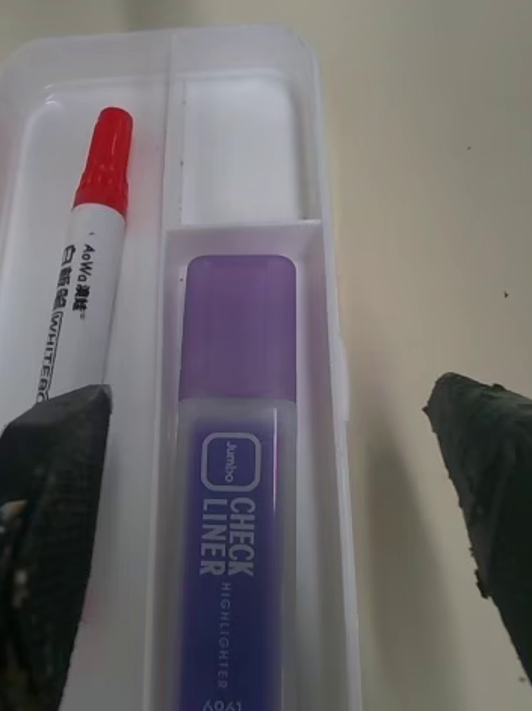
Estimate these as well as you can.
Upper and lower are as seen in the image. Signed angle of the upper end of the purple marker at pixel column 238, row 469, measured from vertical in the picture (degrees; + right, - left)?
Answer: 0
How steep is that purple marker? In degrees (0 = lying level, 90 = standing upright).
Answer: 1°
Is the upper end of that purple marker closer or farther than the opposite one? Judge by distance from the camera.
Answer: Farther
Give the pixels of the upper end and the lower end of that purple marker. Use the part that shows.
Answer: column 239, row 256 and column 237, row 710
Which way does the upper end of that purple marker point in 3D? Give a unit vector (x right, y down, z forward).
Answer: (-0.01, -0.94, 0.33)
